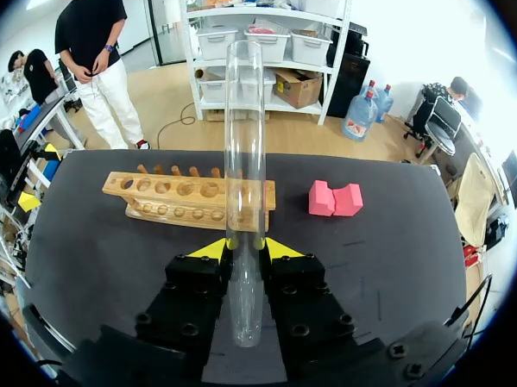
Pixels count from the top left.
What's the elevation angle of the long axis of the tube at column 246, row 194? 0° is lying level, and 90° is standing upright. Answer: 34°.
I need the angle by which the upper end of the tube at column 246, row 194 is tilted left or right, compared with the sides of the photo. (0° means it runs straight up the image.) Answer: 0°.
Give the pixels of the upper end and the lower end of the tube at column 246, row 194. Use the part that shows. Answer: column 247, row 40 and column 246, row 346
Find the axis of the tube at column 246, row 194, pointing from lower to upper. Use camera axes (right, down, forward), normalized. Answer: [0.01, -1.00, -0.07]
